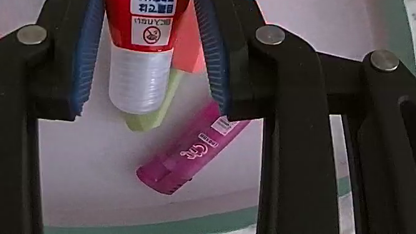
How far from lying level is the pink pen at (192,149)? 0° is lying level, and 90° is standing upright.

1°

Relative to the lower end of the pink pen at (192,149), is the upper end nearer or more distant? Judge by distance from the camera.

nearer

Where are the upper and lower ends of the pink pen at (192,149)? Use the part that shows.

(231,108) and (151,189)

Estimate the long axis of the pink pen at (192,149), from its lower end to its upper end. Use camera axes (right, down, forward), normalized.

x=0.62, y=-0.75, z=-0.23

